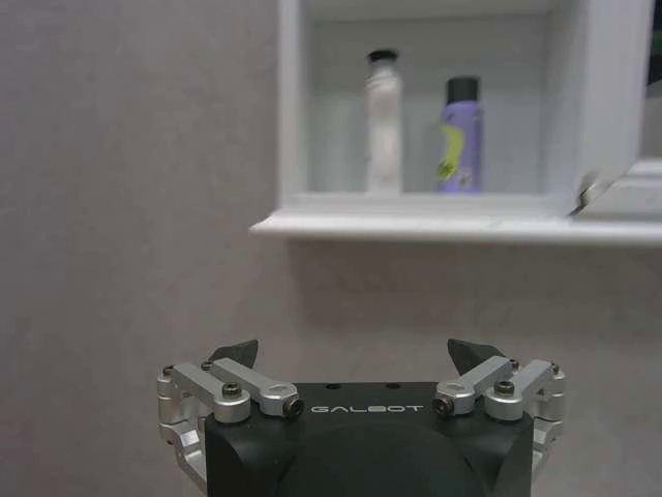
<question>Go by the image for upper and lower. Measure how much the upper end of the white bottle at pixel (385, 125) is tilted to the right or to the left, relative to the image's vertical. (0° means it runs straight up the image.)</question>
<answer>to the left by 2 degrees</answer>
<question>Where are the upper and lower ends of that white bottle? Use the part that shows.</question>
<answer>(383, 50) and (387, 195)</answer>
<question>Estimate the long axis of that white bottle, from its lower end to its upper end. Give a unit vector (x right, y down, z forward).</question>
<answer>[-0.04, -1.00, -0.07]</answer>
